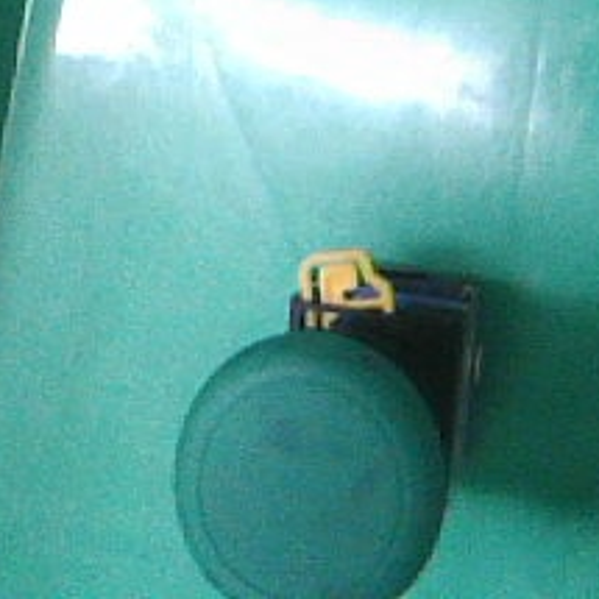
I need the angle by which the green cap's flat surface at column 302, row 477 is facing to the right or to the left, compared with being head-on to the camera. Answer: to the left by 9 degrees
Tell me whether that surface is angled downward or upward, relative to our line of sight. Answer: downward
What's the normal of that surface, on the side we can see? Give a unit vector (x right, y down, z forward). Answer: (-0.16, 0.13, -0.98)
